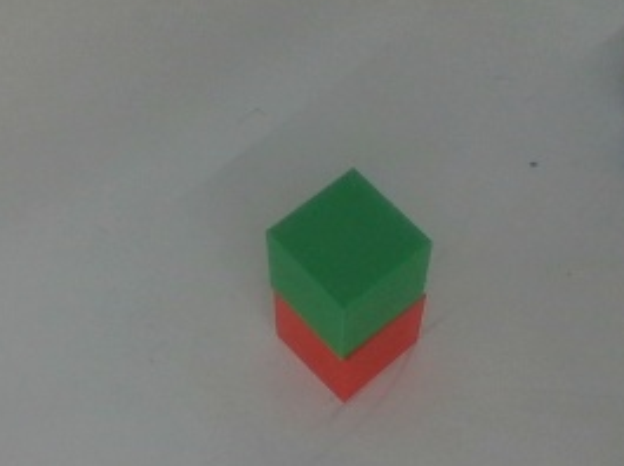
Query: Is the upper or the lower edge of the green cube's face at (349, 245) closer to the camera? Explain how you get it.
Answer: Normal (right, down, forward): (-0.07, -0.38, -0.92)
Result: Lower.
